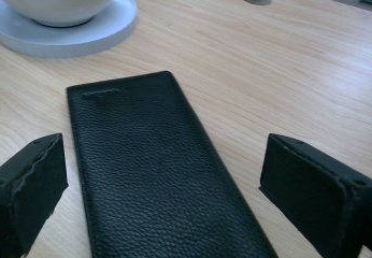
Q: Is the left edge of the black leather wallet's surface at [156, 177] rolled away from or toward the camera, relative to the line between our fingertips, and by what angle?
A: 1° toward.
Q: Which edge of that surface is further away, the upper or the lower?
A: Upper.
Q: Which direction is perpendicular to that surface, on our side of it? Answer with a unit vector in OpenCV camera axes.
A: x=0.17, y=-0.61, z=-0.77
